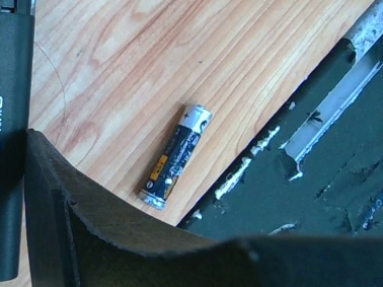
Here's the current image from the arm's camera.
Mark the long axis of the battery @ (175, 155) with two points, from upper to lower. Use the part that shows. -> (201, 106) and (149, 204)
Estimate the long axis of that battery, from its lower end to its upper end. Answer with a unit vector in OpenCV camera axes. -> x=0.44, y=-0.88, z=0.14
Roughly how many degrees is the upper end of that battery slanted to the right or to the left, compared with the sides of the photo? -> 28° right
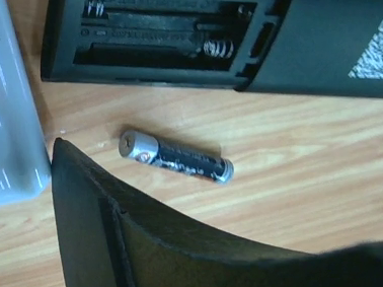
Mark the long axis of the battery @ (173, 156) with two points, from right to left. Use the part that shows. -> (233, 174) and (119, 140)
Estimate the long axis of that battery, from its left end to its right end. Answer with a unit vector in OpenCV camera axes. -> x=0.74, y=0.24, z=0.63
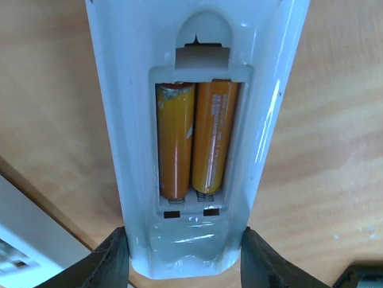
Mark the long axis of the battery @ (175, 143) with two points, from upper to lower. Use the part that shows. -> (175, 82) and (174, 201)
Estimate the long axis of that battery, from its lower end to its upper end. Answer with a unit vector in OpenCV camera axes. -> x=0.04, y=-0.79, z=-0.61
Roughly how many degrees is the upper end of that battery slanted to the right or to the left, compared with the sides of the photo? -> 1° right
